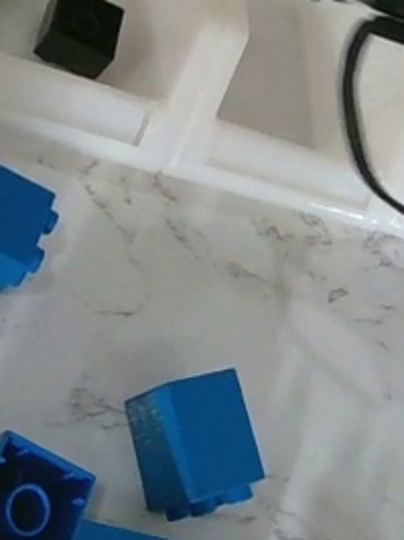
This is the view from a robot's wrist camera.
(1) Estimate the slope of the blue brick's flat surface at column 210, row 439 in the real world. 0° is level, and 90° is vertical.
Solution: 2 deg.
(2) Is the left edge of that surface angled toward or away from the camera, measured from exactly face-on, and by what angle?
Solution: Toward the camera by 31 deg.
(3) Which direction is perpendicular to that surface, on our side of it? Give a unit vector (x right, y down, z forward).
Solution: [0.51, -0.31, -0.80]
